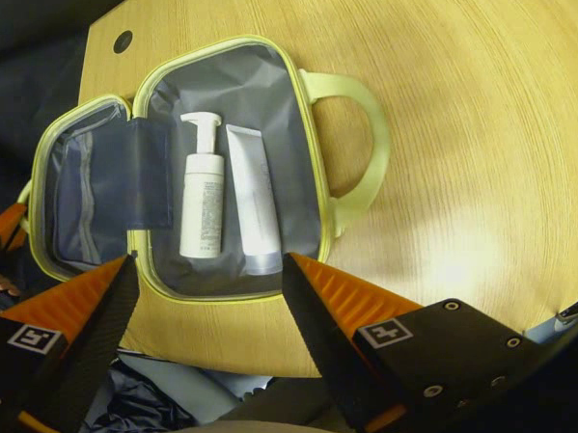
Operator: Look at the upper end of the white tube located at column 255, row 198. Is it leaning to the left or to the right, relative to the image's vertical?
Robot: To the left.
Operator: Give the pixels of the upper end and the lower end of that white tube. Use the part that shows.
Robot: column 242, row 123 and column 265, row 274
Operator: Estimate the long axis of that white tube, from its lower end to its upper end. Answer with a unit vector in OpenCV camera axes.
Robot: x=-0.15, y=-0.99, z=0.00
